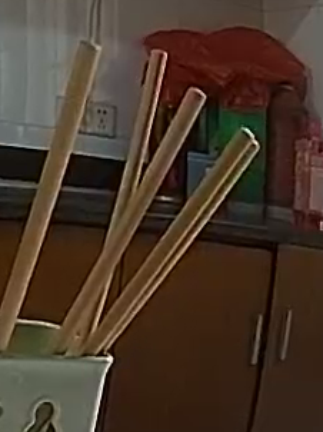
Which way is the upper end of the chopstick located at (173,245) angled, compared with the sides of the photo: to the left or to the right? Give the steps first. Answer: Ends: upper (251,133); lower (90,356)
Result: To the right.
